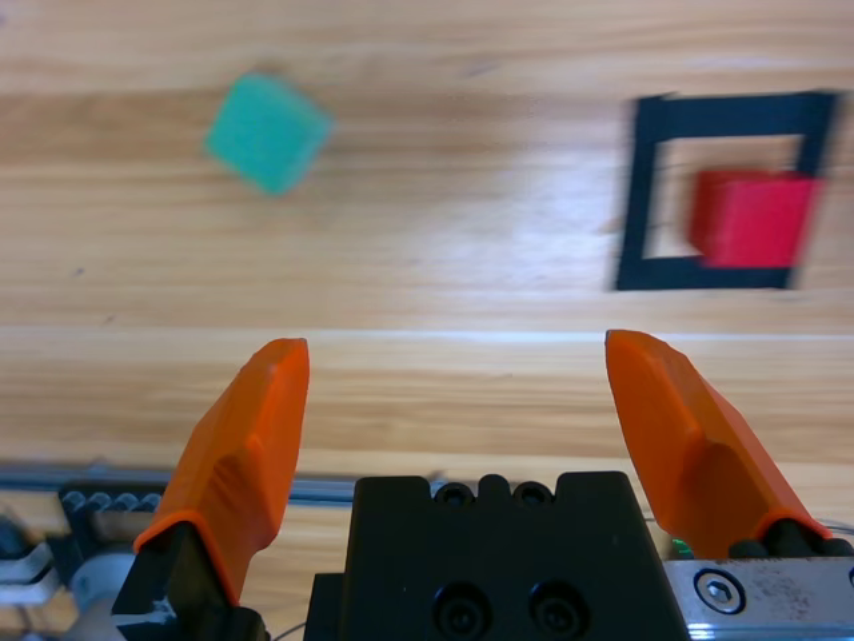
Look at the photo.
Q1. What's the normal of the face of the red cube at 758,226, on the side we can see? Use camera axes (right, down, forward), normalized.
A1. (-0.08, 0.41, -0.91)

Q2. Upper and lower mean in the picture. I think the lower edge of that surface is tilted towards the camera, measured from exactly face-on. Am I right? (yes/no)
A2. no

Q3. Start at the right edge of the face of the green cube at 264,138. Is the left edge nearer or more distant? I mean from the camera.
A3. more distant

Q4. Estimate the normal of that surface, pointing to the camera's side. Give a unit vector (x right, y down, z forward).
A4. (-0.09, 0.39, -0.92)

